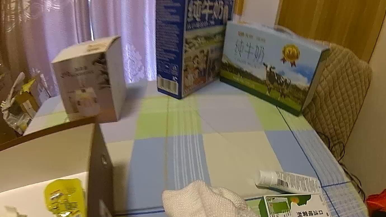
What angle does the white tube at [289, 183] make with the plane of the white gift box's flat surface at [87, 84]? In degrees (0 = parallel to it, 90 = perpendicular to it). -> 6 degrees
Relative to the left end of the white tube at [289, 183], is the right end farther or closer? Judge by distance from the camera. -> farther
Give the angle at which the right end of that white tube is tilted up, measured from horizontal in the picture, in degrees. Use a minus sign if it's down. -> -9
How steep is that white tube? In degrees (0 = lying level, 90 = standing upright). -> 10 degrees
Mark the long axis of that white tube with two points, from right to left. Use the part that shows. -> [322, 188] and [256, 178]
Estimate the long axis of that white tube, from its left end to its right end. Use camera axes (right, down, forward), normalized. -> [0.98, 0.19, 0.08]
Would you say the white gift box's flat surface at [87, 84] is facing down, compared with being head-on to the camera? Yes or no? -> yes
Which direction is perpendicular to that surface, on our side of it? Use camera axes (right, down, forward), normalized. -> [0.08, 0.54, -0.84]
